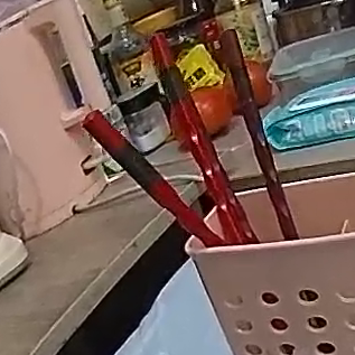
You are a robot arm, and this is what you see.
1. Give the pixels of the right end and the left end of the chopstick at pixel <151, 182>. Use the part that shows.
<222, 251> and <84, 113>
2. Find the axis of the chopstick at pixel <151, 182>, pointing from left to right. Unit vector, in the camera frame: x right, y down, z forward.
x=0.65, y=0.64, z=0.40
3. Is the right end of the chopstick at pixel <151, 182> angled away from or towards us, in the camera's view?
Away from us
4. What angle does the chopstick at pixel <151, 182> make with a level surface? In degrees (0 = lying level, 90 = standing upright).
68 degrees
